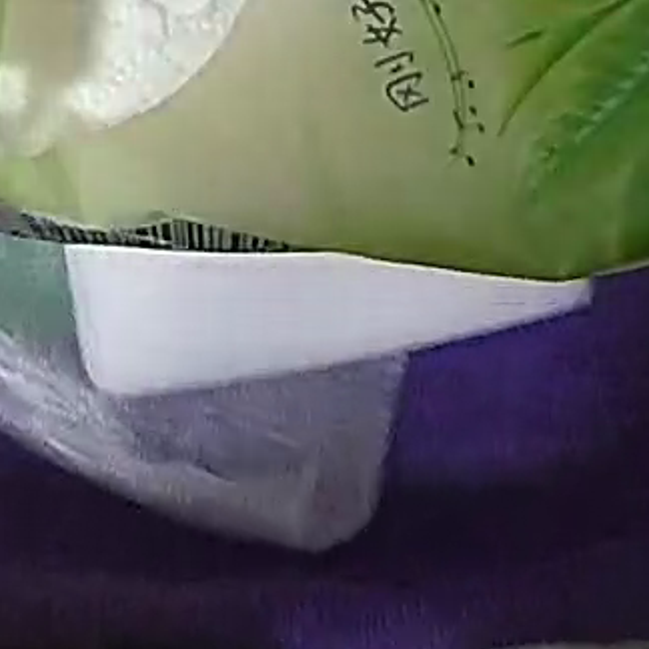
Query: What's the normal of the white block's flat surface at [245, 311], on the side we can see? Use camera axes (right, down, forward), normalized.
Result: (0.25, 0.14, -0.96)
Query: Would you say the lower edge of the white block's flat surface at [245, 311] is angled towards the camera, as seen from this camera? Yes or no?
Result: no
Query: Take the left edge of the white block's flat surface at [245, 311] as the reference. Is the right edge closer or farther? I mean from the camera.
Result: farther
